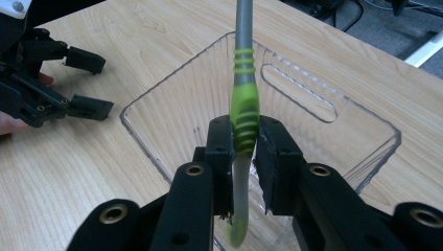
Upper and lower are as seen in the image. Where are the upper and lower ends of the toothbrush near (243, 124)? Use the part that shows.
(245, 0) and (241, 247)
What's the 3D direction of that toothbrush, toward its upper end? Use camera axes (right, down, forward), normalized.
x=0.01, y=-1.00, z=-0.09
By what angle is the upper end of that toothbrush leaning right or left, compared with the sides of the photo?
Right by 1 deg
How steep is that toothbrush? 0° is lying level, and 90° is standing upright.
40 deg
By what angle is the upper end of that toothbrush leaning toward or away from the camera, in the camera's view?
Toward by 7 deg
